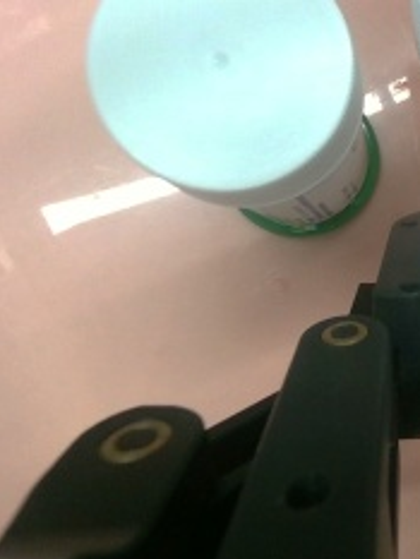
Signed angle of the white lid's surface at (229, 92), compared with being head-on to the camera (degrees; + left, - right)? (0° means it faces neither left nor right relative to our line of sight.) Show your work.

Normal (right, down, forward): [-0.37, -0.02, -0.93]
Result: 19

